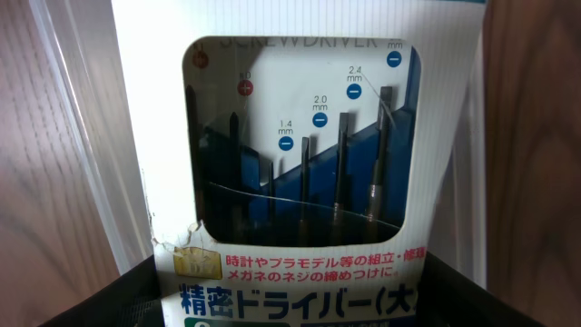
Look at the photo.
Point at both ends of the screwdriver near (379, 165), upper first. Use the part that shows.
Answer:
(387, 86) and (370, 242)
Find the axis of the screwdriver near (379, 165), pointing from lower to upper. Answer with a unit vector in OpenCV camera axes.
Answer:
(0.08, -0.99, -0.11)
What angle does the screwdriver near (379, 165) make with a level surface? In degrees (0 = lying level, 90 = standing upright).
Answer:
7°.
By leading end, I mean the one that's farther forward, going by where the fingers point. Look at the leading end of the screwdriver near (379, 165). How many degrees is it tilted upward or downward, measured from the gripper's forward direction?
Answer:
71° upward.
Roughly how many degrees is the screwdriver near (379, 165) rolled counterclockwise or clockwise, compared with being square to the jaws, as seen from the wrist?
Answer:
4° clockwise.
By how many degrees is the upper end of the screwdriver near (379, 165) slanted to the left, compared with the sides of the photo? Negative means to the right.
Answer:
-6
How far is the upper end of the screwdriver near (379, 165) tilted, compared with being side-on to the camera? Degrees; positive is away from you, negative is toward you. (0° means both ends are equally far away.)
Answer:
-5
